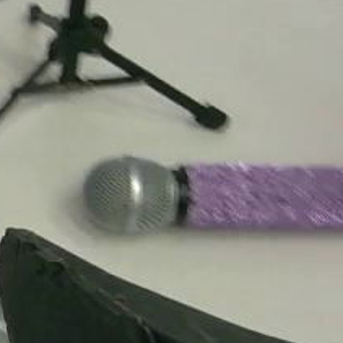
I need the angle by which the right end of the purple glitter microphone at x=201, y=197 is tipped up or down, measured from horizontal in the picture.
down by 1 degree
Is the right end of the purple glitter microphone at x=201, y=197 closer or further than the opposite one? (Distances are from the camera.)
further
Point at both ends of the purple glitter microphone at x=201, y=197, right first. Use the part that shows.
x=342, y=199 and x=83, y=195
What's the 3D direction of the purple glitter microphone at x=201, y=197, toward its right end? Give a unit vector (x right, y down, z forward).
(0.94, 0.01, 0.35)
